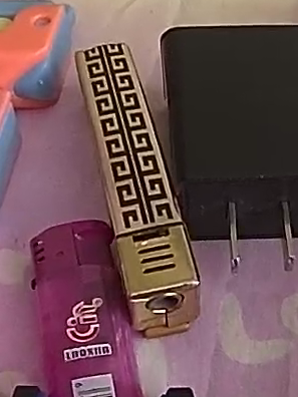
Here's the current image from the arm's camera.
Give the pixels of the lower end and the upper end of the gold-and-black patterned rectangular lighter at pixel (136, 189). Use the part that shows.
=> (170, 334) and (100, 44)
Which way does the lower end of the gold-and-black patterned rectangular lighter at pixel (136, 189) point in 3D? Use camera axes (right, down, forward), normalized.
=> [0.20, 0.79, -0.58]
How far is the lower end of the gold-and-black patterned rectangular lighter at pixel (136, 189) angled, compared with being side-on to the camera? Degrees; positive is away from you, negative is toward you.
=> -39
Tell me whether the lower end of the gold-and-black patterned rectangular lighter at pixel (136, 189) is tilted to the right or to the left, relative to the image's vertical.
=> right
